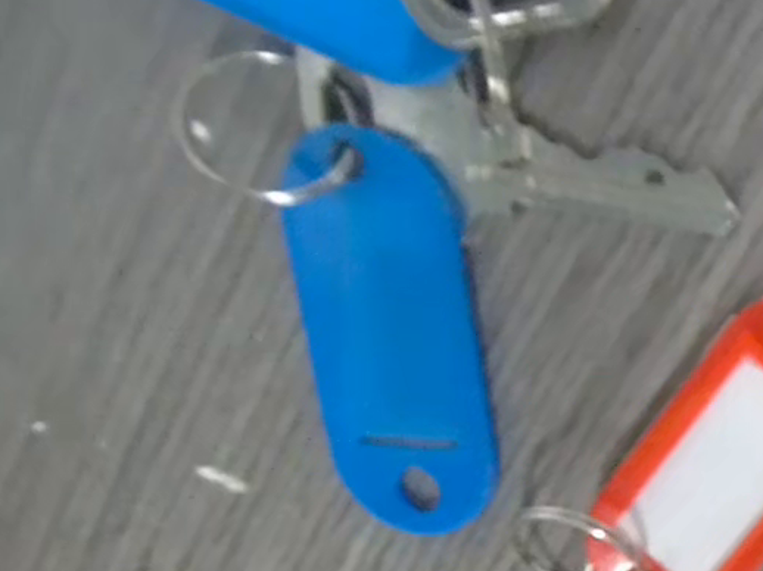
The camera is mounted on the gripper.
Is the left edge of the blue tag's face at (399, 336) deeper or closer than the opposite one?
Deeper.
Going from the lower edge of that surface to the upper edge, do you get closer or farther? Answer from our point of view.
Closer.
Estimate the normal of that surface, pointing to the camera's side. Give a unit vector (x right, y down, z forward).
(-0.55, 0.15, -0.82)
